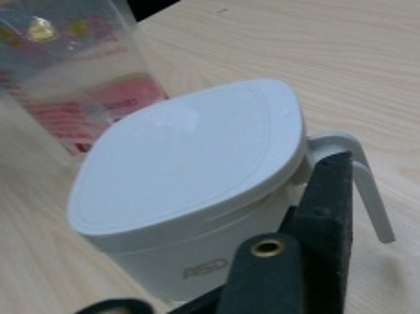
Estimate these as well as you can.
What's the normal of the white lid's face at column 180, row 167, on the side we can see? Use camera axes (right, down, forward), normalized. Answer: [-0.39, -0.72, -0.58]
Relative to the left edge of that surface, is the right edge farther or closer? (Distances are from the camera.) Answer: closer
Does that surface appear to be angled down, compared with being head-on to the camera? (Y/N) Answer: N
